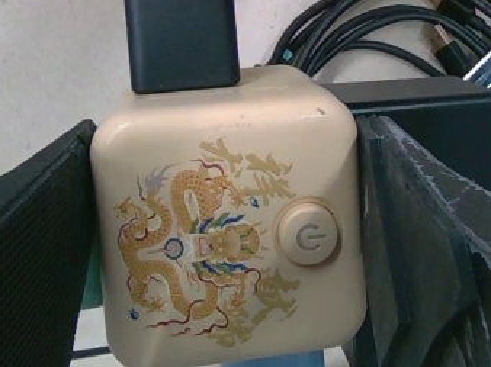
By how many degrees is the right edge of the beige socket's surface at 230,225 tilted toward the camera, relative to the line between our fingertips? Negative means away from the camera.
-5
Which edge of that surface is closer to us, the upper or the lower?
The upper edge
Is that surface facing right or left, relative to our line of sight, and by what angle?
2° right
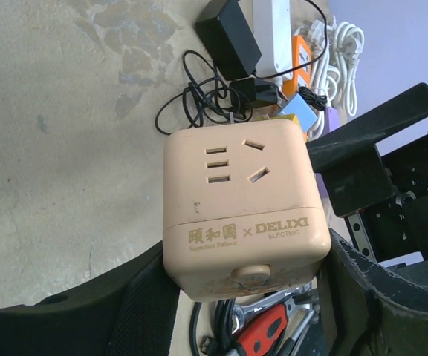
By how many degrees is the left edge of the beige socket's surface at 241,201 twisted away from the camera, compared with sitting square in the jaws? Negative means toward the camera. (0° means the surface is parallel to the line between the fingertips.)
-2
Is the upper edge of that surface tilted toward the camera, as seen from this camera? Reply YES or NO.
NO
